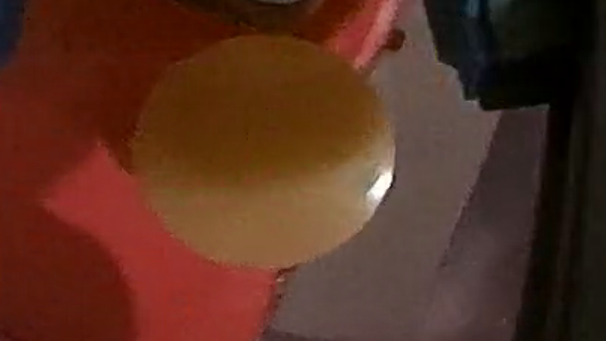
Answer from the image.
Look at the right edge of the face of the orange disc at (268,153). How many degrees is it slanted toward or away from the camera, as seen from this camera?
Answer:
Toward by 4 degrees
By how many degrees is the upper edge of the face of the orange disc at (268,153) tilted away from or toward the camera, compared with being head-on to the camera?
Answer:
Toward by 13 degrees
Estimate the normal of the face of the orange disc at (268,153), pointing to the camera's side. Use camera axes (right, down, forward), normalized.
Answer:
[-0.02, 0.25, -0.97]
